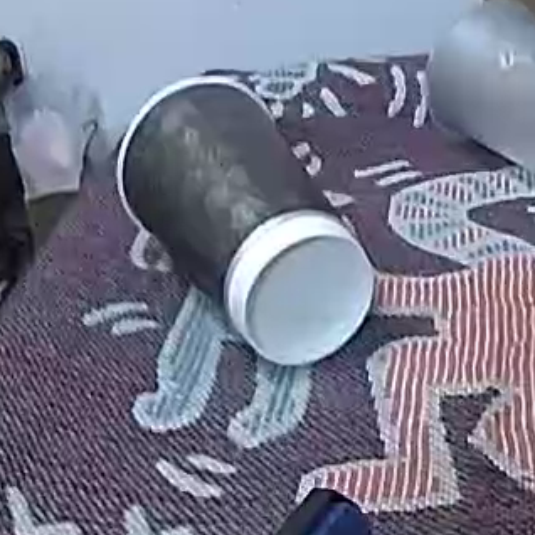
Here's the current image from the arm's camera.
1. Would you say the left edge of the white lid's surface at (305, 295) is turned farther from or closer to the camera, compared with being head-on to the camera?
closer
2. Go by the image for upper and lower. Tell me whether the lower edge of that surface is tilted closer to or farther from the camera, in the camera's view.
farther
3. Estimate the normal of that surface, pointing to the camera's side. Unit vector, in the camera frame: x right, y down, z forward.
x=0.33, y=0.42, z=-0.84
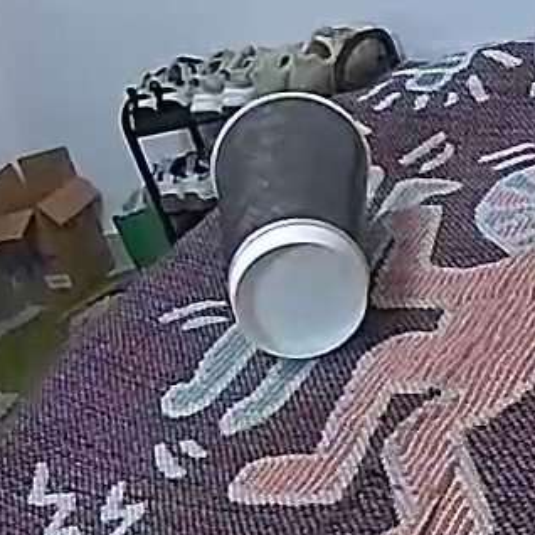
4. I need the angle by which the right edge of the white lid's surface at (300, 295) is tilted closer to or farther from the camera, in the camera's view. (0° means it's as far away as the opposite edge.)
0 degrees
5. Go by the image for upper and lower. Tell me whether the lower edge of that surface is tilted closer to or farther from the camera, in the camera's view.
farther
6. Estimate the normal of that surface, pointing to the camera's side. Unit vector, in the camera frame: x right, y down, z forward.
x=-0.03, y=0.44, z=-0.90
